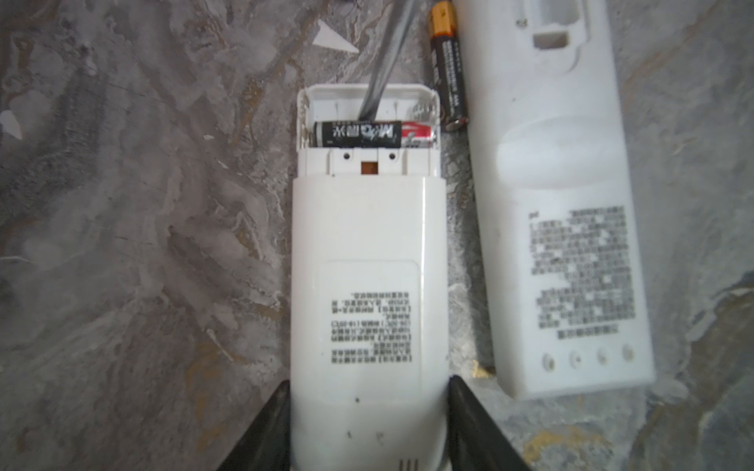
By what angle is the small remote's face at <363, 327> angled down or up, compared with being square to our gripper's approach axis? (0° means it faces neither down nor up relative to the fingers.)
30° up

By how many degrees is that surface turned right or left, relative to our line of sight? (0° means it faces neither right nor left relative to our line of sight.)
1° right

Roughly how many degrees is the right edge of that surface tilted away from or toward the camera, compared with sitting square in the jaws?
1° away

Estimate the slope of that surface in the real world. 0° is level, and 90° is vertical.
2°

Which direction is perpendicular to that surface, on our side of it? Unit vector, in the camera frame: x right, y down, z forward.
x=0.06, y=-0.08, z=-0.99

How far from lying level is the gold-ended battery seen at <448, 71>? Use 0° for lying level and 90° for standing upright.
0°

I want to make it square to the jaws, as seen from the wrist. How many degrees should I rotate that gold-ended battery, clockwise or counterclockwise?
turn it 6° clockwise

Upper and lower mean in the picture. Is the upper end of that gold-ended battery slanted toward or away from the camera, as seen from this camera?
away

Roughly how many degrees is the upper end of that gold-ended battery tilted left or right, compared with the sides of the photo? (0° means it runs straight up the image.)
7° left

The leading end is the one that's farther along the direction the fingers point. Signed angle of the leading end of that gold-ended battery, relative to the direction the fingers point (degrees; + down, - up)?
-60

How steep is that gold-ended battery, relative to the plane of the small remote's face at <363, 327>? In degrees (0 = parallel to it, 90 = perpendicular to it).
0°

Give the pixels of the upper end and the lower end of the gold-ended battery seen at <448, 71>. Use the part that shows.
<440, 1> and <455, 130>

